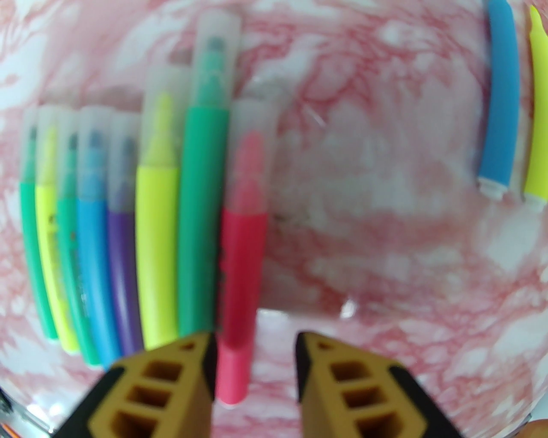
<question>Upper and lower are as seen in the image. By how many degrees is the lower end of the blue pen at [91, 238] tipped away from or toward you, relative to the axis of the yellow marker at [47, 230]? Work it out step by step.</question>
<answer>Ends: lower [111, 367]; upper [96, 105]
Axis, upper to lower (right, down, forward): (-0.09, 0.98, 0.18)
Other ends: lower [72, 353]; upper [50, 105]
Other axis, upper to lower: (-0.08, 0.98, 0.18)
Result: 0 degrees</answer>
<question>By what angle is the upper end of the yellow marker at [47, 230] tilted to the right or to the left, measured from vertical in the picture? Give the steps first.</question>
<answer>Ends: upper [50, 105]; lower [72, 353]
Result: to the left by 5 degrees</answer>
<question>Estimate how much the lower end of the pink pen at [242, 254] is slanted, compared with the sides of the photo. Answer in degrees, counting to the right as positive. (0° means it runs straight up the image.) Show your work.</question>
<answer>Ends: lower [231, 405]; upper [256, 98]
Result: -5</answer>
